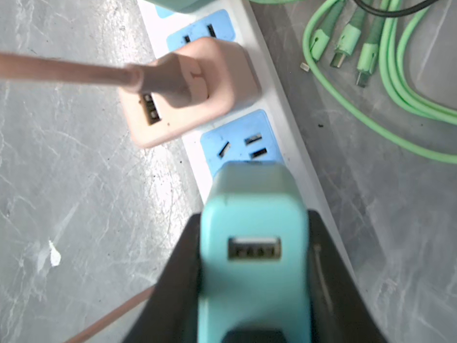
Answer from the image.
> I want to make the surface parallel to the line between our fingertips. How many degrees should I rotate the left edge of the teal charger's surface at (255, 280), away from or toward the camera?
0°
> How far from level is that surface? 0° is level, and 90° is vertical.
11°
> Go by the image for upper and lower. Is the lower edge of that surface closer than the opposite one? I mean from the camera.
nope
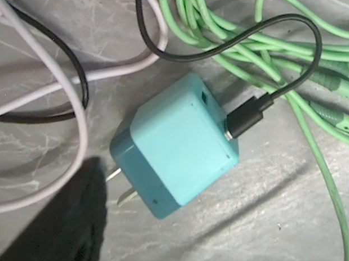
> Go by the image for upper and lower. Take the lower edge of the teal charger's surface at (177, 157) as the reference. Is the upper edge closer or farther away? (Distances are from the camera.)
closer
